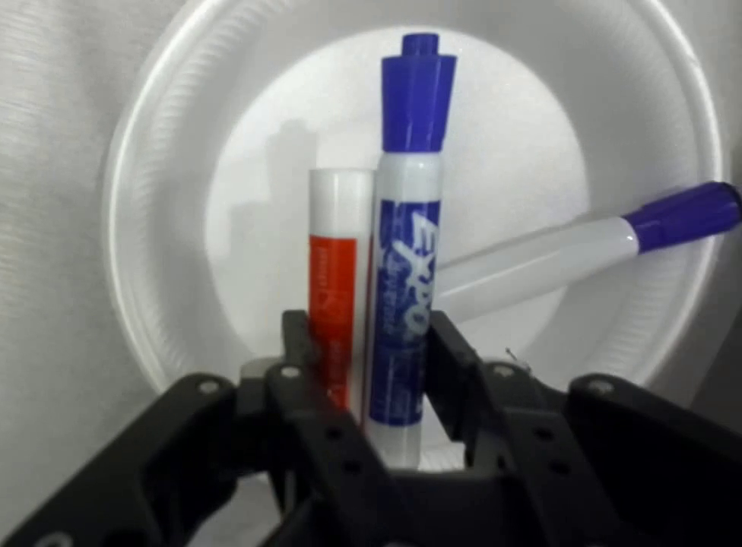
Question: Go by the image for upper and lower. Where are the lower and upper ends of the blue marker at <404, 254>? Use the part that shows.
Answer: <389, 466> and <419, 34>

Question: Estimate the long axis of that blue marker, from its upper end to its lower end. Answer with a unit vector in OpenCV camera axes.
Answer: x=-0.05, y=0.98, z=0.20

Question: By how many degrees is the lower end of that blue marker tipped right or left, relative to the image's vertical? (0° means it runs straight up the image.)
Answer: Left by 4 degrees.

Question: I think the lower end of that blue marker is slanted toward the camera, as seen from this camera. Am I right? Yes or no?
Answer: No.

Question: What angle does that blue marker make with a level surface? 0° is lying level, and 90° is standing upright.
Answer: 4 degrees.

